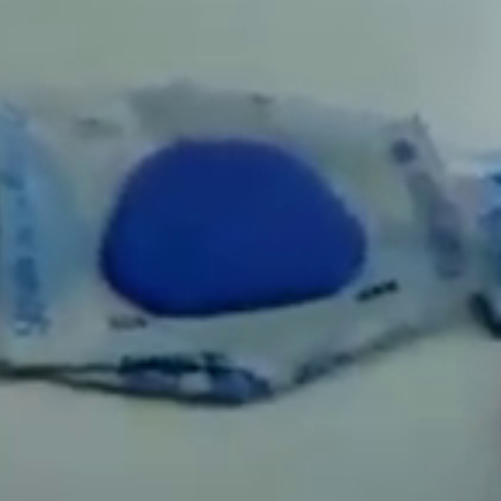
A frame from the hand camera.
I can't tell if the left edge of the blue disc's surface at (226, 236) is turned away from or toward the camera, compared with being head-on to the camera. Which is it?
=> toward
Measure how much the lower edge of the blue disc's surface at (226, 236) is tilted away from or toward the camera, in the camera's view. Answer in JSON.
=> {"direction": "toward", "degrees": 25}
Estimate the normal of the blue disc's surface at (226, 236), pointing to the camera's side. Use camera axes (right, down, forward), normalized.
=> (0.40, -0.37, -0.84)
